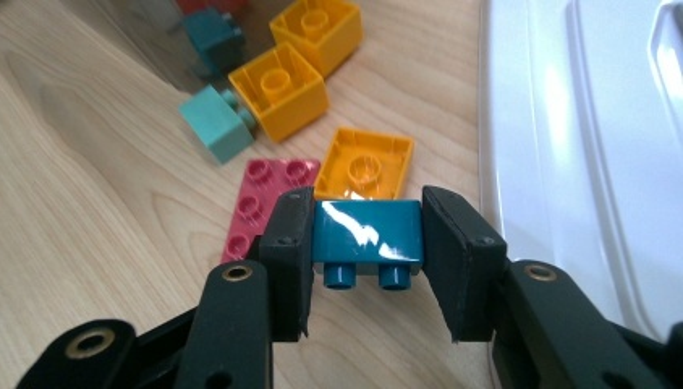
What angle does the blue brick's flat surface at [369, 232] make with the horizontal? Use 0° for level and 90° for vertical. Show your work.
Normal (right, down, forward): (0.00, -0.41, -0.91)
Up: (-0.19, -0.44, -0.88)
Result: 11 deg

